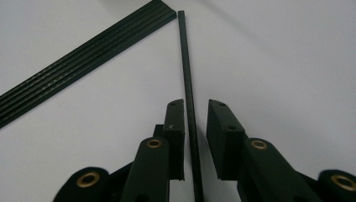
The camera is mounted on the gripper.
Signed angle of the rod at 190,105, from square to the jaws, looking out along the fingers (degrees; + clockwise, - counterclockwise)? -5
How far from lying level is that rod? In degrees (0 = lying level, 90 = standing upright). 0 degrees
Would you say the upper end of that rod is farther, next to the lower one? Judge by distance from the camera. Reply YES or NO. YES
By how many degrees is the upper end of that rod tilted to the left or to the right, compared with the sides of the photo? to the left by 6 degrees
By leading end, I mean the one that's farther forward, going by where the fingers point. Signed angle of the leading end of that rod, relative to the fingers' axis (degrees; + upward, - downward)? 46
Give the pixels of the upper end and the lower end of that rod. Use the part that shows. 180,11 and 200,201
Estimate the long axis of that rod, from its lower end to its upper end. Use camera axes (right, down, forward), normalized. [-0.06, -0.89, 0.44]
